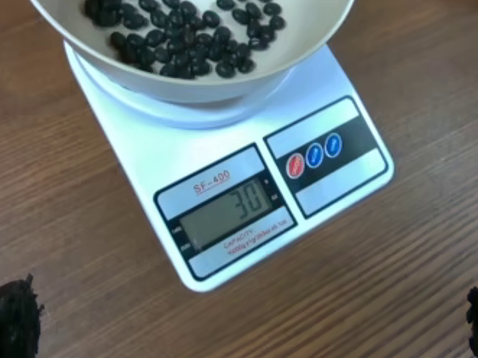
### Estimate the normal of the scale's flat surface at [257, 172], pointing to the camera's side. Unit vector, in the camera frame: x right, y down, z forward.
[0.21, -0.13, -0.97]

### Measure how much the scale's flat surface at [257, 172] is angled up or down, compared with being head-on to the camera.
8 deg up

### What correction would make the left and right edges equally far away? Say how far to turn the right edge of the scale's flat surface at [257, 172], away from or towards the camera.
Turn it 14 deg towards the camera

